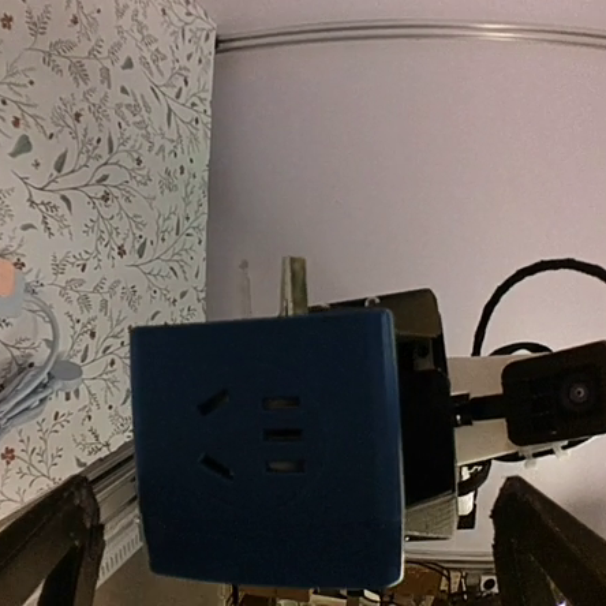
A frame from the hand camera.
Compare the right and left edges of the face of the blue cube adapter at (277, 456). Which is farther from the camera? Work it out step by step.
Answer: Normal (right, down, forward): x=-0.13, y=-0.08, z=-0.99
Result: Left
